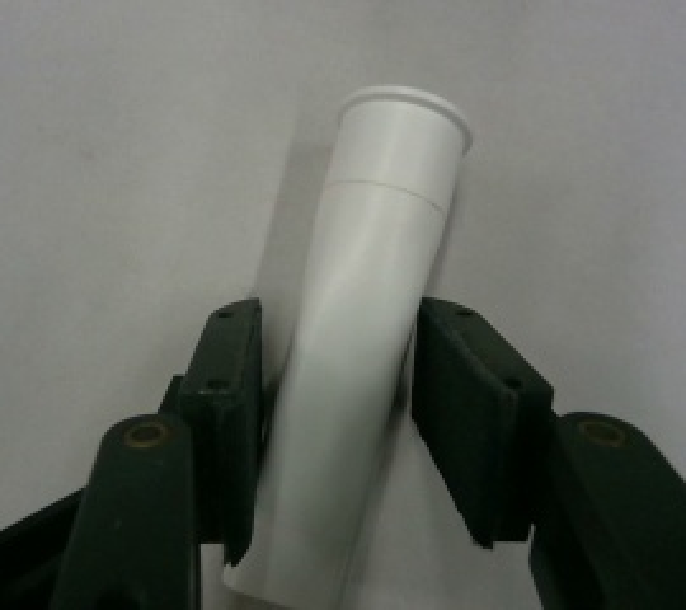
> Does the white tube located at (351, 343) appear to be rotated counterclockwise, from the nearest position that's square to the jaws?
no
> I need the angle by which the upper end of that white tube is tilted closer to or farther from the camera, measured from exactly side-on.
farther by 7 degrees
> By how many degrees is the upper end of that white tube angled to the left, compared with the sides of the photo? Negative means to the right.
-14
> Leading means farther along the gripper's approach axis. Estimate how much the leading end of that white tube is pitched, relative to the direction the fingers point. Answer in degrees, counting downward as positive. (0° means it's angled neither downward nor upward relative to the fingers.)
-64
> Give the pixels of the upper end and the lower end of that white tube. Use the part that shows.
(412, 89) and (286, 607)
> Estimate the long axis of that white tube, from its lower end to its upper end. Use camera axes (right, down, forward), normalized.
x=0.24, y=-0.96, z=0.16
